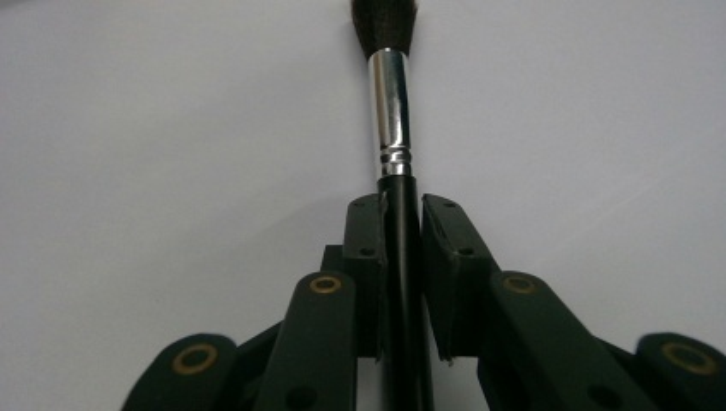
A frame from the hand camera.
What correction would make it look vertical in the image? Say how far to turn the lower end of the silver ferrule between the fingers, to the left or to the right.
turn it 4° left
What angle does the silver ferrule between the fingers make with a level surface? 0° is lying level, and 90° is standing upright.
5°
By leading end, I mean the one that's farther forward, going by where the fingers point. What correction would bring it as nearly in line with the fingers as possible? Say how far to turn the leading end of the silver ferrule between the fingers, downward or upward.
turn it 57° down
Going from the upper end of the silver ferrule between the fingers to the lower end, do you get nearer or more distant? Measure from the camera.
nearer
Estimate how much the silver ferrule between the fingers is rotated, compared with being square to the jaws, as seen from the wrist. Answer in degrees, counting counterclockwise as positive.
3
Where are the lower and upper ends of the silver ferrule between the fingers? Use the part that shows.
(x=396, y=175) and (x=386, y=48)
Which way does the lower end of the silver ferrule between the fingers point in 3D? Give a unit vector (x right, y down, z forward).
x=0.05, y=0.96, z=-0.27
